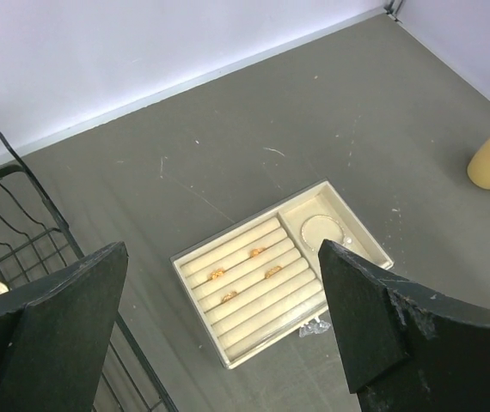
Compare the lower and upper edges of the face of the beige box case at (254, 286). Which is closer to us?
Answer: lower
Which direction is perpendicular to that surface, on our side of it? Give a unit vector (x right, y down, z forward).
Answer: x=0.10, y=-0.42, z=-0.90
